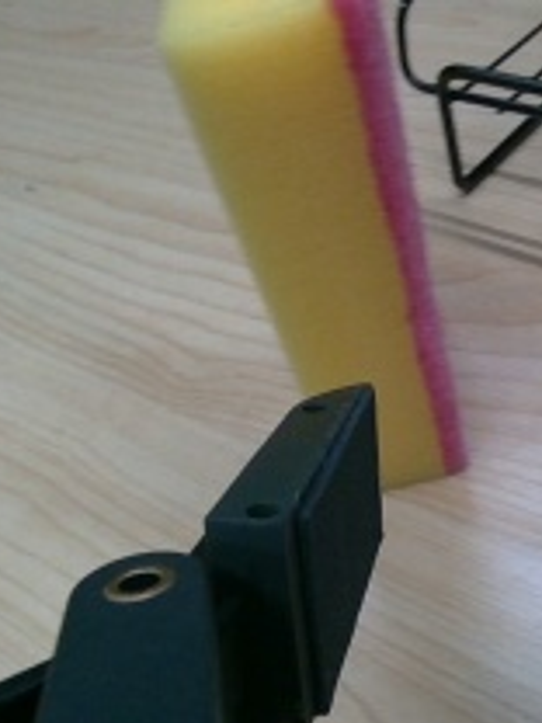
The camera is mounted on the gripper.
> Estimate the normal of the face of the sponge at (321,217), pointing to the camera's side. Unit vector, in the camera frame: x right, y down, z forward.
[-0.02, 0.70, -0.71]
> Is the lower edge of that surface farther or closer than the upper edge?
farther
